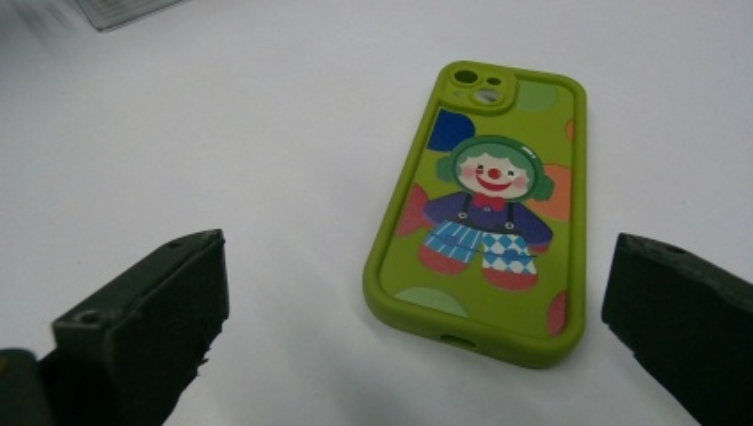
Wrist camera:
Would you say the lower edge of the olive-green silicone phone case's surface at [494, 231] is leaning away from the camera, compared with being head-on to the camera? No
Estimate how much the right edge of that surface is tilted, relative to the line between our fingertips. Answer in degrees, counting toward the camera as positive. 4
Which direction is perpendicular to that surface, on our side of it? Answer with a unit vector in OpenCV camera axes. [-0.05, -0.60, -0.80]
